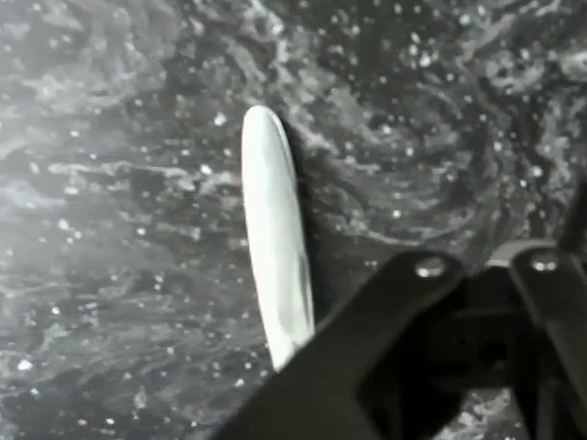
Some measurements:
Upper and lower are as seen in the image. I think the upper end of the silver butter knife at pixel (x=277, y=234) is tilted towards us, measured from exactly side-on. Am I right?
yes
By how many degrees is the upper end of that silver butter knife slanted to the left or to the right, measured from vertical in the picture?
8 degrees to the left
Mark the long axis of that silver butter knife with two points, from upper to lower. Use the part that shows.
(x=259, y=105) and (x=294, y=366)
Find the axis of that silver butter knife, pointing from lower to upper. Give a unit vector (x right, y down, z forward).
x=-0.13, y=-0.97, z=-0.23
